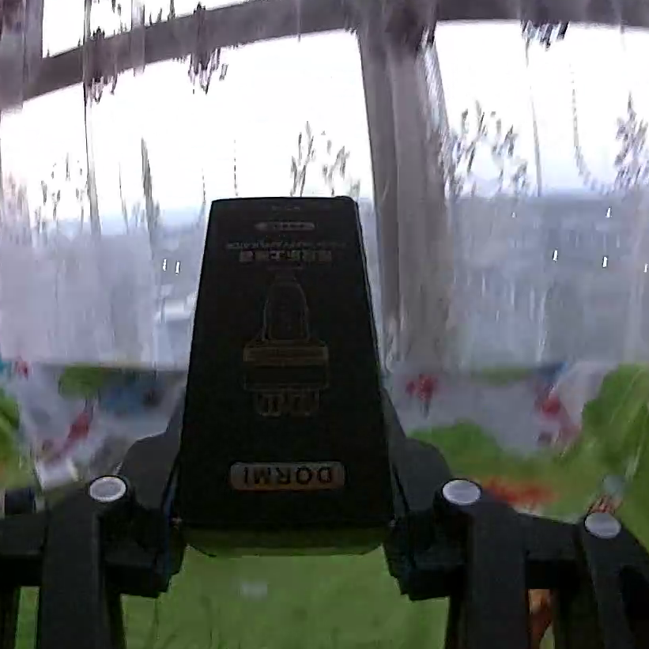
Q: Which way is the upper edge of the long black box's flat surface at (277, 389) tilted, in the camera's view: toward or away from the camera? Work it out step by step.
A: Normal (right, down, forward): (0.05, -0.52, -0.85)
Result: Away
